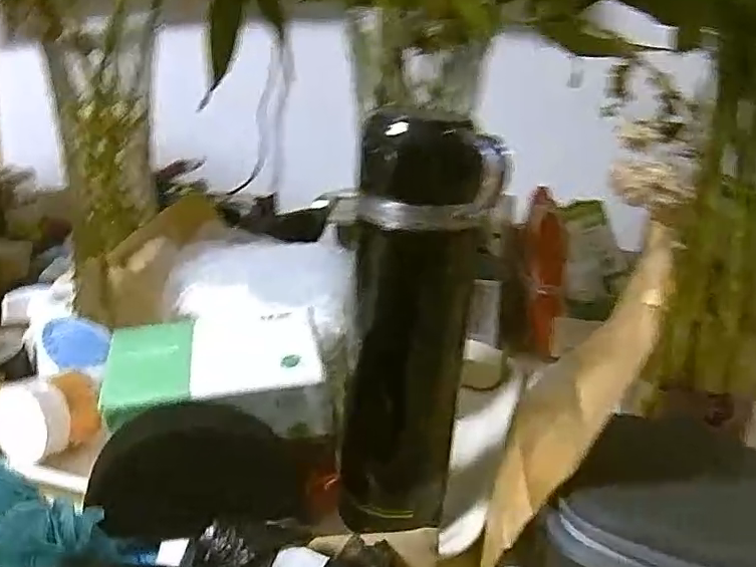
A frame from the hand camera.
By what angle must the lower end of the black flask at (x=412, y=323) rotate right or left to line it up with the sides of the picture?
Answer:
turn it right by 7 degrees
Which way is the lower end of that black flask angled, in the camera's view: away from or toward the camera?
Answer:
away
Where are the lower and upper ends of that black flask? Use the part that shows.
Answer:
(x=383, y=536) and (x=434, y=110)
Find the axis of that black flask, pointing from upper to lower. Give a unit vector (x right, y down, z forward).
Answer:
(-0.09, 0.93, 0.37)
